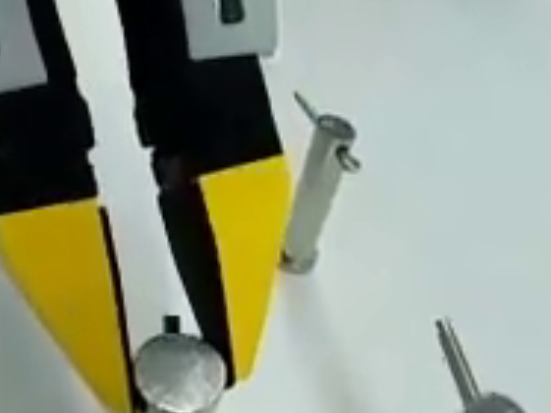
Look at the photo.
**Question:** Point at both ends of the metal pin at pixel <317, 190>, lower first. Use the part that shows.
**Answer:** <290, 272> and <343, 108>

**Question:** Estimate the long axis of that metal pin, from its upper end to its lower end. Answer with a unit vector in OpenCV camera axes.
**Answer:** (-0.20, 0.72, 0.67)

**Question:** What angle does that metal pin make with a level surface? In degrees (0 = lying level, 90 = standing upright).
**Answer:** 89°.

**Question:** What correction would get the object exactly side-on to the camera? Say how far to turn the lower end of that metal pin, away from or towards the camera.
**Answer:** Turn it 40° towards the camera.

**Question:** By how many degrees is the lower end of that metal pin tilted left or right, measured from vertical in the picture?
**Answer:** 18° left.

